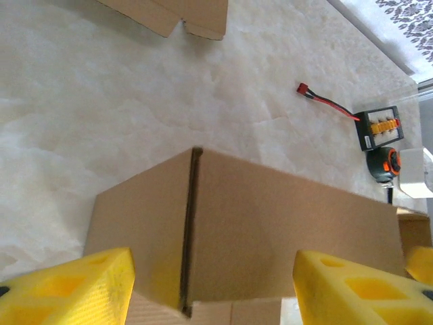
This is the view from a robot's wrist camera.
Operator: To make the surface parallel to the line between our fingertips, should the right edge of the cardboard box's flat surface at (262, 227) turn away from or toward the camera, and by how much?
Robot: Turn it toward the camera by 35 deg.
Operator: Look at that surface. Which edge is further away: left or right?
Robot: Right.
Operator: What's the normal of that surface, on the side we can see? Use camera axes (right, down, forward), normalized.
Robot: [0.58, -0.20, -0.79]
